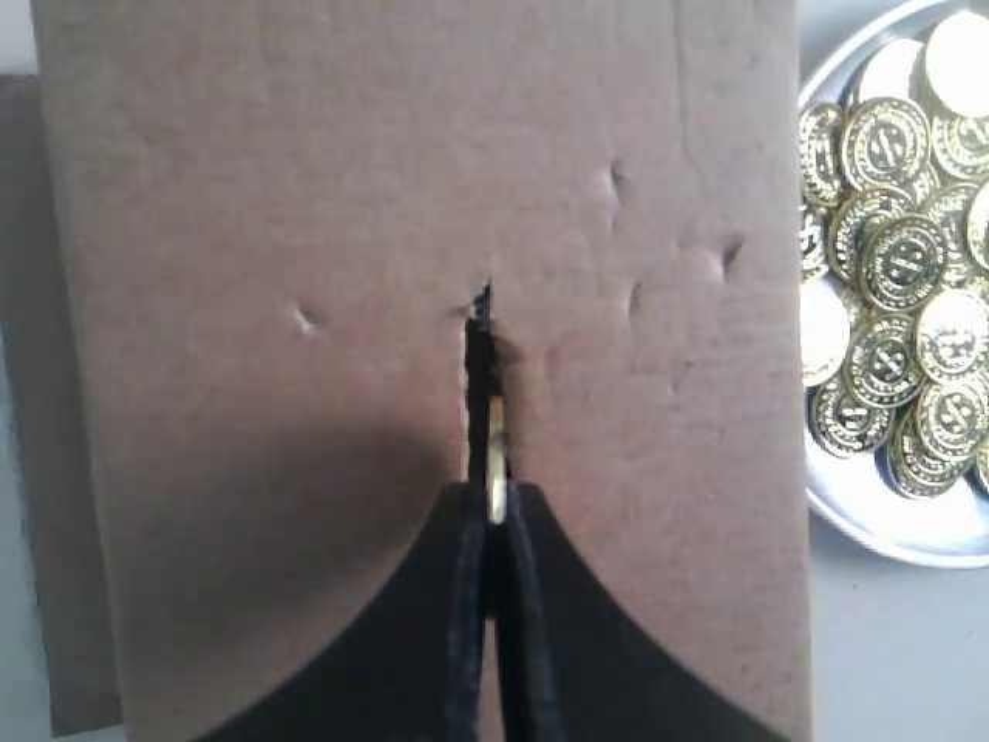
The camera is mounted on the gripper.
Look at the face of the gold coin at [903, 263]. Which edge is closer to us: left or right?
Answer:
The left edge
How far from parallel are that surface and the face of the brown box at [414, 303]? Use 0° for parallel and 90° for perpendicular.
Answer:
4°
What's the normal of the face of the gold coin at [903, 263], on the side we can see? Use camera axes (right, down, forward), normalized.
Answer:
x=0.25, y=0.19, z=-0.95
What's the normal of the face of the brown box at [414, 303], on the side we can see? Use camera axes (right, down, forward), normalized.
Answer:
x=0.22, y=0.14, z=-0.97
